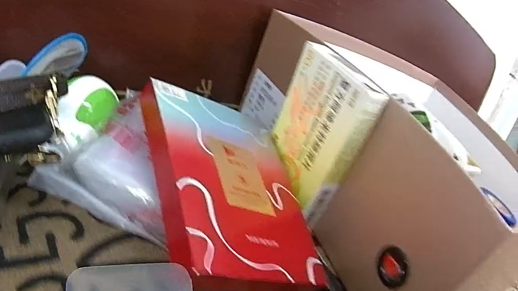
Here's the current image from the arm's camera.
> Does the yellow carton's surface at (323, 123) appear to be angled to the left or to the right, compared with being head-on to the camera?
Left.
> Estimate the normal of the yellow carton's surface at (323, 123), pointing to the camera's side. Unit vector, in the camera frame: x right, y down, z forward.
[-0.82, 0.00, -0.57]
